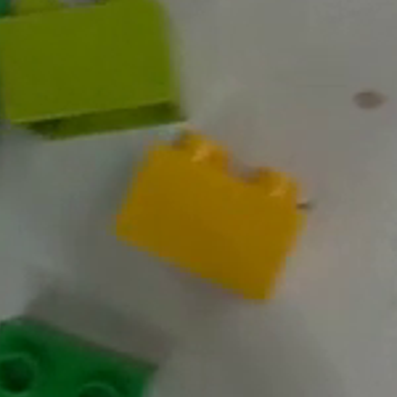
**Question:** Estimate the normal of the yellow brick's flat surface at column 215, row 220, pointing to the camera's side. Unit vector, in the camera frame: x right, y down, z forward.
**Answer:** [-0.08, -0.04, -1.00]

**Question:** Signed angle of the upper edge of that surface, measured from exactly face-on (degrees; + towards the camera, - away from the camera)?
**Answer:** -1

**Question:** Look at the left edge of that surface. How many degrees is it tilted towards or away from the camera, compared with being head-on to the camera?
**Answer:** away by 4 degrees

